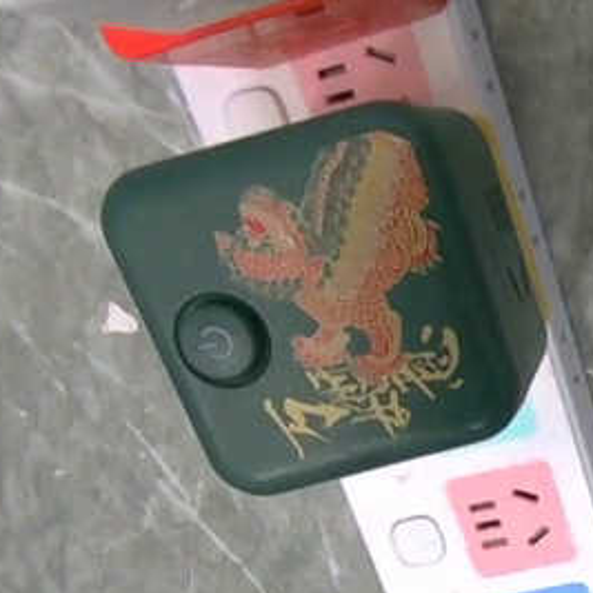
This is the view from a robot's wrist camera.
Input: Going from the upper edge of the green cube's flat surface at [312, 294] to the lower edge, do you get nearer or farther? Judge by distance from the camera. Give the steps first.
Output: Normal (right, down, forward): (-0.31, 0.17, -0.94)
Result: farther
